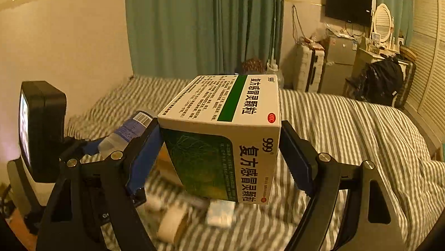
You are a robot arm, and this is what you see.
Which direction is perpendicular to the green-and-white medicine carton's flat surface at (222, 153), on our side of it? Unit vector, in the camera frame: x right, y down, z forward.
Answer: [-0.24, 0.57, -0.78]
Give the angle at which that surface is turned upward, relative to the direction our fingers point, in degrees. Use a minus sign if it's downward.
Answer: -5
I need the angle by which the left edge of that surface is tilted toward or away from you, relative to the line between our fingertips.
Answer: away by 15°
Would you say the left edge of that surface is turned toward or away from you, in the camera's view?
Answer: away
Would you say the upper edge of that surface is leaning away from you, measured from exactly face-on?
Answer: no
